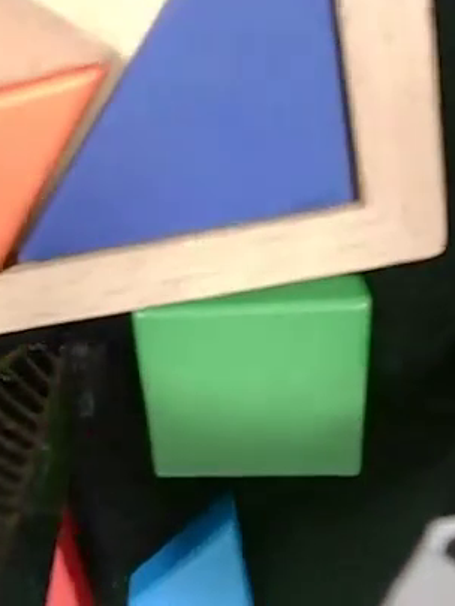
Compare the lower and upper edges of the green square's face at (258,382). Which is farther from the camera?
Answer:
The lower edge.
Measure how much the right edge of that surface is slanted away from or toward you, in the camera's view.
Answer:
4 deg away from me.
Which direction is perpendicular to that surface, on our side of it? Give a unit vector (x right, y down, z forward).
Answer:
x=0.02, y=0.54, z=-0.84
